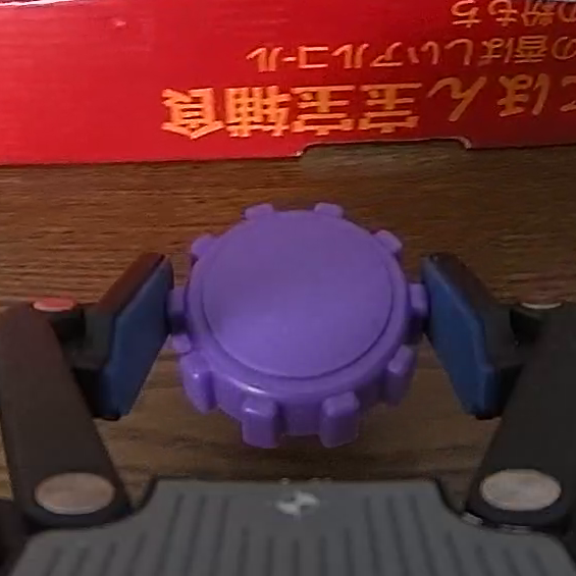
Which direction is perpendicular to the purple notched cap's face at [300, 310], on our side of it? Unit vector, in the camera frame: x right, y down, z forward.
[-0.05, -0.59, -0.81]
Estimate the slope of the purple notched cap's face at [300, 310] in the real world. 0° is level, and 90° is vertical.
5 degrees
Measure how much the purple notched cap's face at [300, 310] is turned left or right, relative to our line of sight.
left by 2 degrees
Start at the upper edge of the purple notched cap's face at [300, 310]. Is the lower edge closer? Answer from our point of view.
yes
